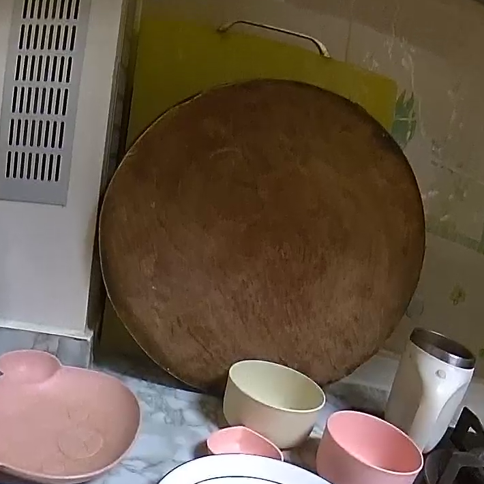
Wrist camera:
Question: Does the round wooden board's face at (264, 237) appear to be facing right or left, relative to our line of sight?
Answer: Right.

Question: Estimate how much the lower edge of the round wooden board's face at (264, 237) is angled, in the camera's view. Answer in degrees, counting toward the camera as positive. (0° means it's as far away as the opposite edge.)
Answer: -15

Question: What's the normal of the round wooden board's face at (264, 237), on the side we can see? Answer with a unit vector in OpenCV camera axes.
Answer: (0.23, 0.25, -0.94)

